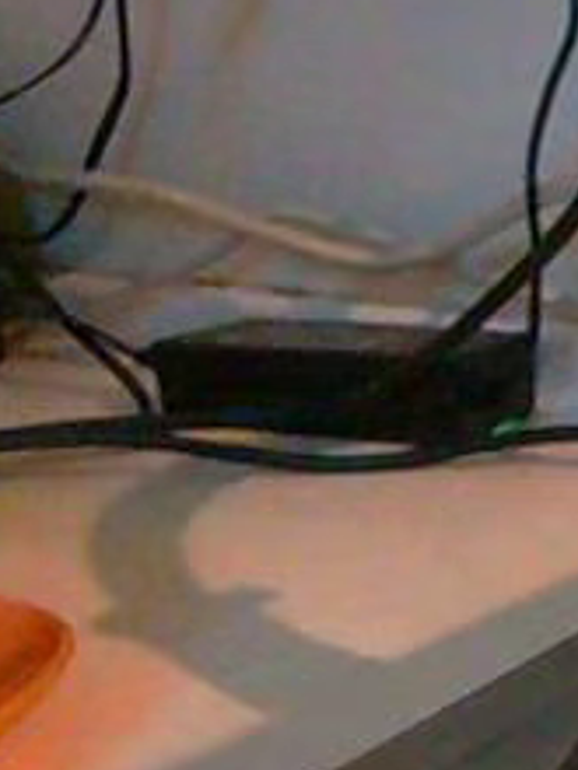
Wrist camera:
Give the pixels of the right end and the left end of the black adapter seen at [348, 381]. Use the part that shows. [534, 402] and [145, 358]
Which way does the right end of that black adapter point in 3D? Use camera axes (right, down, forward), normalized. (0.79, 0.08, -0.60)
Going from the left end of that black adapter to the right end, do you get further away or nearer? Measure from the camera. nearer
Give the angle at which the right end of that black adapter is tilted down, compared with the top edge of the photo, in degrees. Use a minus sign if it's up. 6
